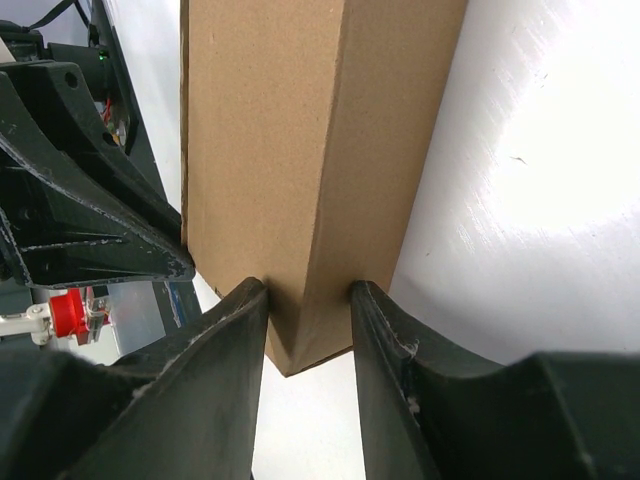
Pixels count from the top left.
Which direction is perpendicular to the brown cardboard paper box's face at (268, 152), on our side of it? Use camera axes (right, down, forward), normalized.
[-0.77, 0.19, -0.61]
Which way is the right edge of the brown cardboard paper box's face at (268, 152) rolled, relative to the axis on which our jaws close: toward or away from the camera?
Toward the camera.
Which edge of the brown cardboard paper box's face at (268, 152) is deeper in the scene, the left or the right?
The left edge.
